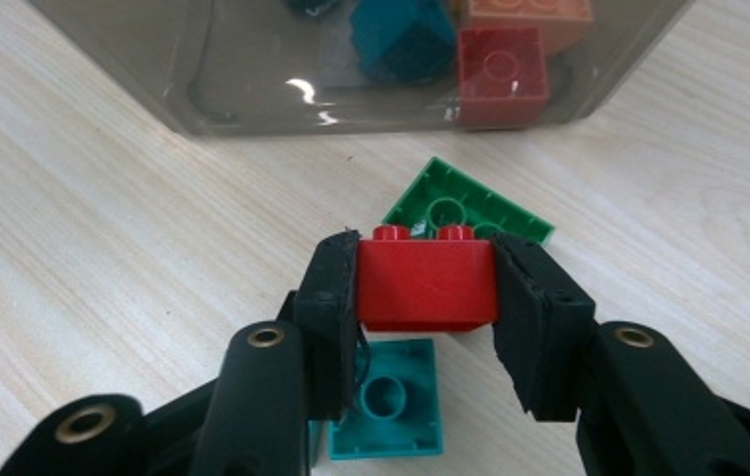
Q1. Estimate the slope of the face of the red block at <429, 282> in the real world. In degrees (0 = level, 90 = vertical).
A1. 5°

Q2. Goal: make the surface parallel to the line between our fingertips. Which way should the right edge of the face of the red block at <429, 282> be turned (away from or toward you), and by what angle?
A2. turn it toward me by 1°

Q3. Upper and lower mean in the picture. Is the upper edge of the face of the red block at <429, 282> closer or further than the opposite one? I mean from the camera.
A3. further

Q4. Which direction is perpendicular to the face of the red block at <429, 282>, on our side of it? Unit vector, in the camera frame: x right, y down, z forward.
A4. [0.00, -0.31, -0.95]

